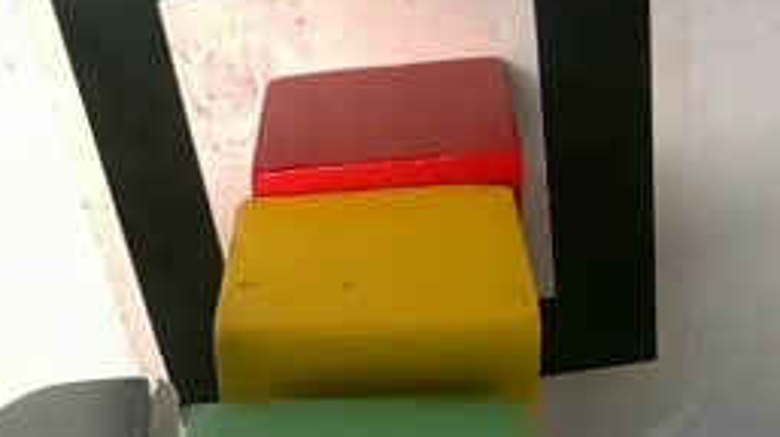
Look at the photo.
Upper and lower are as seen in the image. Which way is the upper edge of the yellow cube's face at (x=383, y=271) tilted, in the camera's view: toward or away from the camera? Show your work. Normal (right, down, forward): x=-0.04, y=-0.90, z=-0.44
Result: Away.
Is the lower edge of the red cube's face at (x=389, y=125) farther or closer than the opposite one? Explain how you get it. Normal (right, down, forward): x=-0.05, y=-0.88, z=-0.46
Result: Closer.
